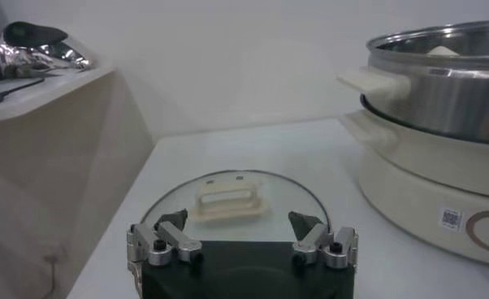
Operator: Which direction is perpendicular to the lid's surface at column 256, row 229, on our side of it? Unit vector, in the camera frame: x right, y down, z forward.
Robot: [-0.07, -0.87, -0.49]
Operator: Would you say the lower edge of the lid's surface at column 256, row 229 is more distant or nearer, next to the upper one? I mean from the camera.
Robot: Nearer
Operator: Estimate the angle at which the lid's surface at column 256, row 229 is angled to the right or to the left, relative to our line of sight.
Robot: To the left by 3 deg
